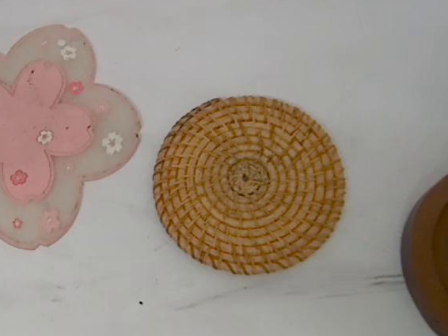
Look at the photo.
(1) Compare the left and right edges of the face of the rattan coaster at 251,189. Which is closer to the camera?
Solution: left
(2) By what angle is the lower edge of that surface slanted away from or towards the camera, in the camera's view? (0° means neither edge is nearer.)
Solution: towards by 24 deg
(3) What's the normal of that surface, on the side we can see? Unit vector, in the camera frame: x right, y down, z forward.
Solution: (0.11, -0.44, -0.89)
